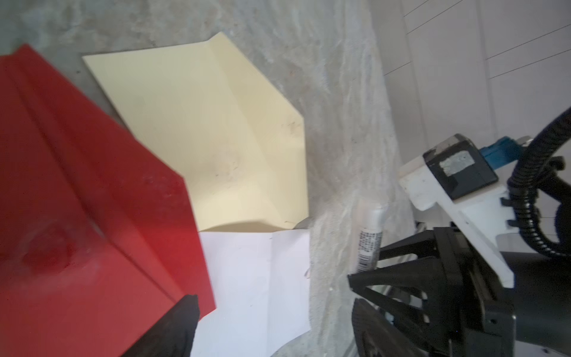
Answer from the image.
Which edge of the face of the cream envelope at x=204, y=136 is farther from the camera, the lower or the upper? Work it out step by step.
Normal (right, down, forward): (0.65, -0.13, -0.75)
Result: upper
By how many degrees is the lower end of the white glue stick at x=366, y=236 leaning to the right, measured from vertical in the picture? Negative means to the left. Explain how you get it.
Ends: lower x=361, y=277; upper x=371, y=197
Result: -8
